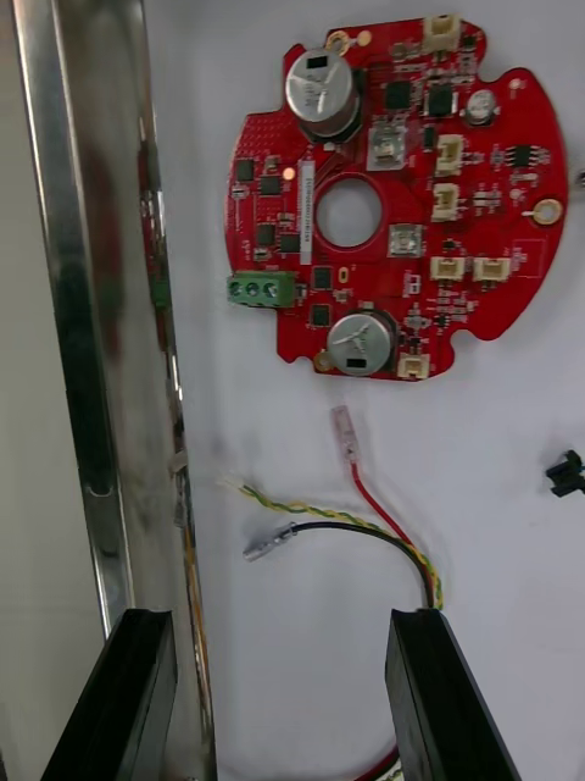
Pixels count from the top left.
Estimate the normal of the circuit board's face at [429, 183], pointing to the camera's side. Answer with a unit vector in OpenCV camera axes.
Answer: x=-0.28, y=0.22, z=-0.93
